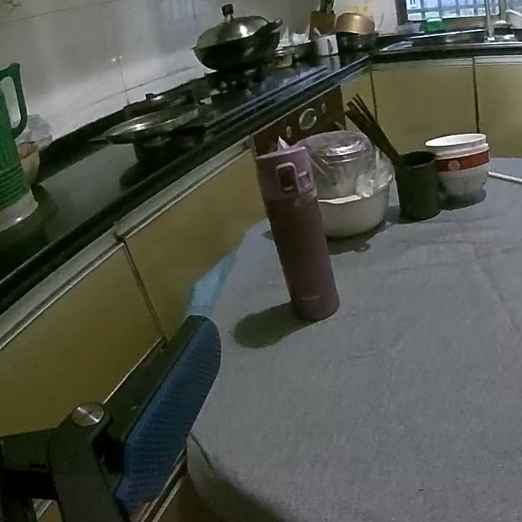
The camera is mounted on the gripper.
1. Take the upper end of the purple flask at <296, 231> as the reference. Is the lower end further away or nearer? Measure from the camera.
Further away
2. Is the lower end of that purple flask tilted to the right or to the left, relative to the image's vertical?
Right
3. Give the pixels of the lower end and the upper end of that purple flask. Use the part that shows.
<319, 321> and <275, 140>
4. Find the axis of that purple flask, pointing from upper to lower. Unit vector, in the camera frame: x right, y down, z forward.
[0.25, 0.84, 0.49]
